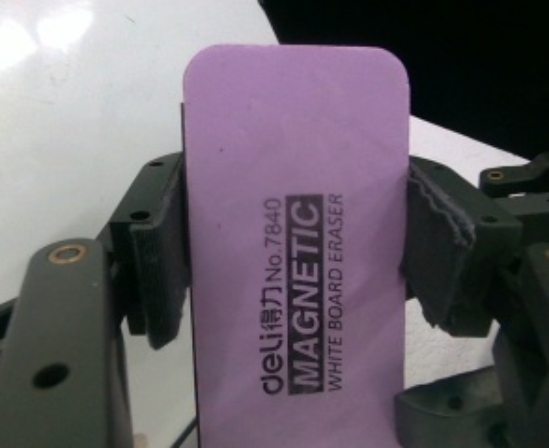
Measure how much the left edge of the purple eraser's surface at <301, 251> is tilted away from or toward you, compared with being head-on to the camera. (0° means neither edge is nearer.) toward me by 12 degrees
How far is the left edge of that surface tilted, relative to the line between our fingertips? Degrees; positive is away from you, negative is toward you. -7
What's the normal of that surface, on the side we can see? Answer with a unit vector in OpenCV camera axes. x=0.14, y=0.05, z=-0.99
